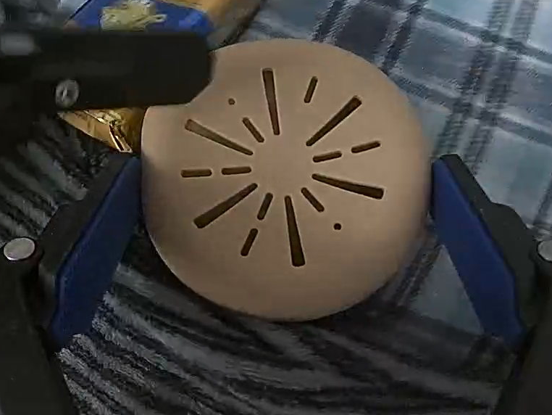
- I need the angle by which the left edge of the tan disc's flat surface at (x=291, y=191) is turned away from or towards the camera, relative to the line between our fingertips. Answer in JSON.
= {"direction": "away", "degrees": 3}
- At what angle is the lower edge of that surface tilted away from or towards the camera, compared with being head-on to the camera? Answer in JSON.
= {"direction": "towards", "degrees": 14}
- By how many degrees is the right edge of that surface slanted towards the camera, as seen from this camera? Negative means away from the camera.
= 2
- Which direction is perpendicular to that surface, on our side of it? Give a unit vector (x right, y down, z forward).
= [-0.06, -0.21, -0.98]
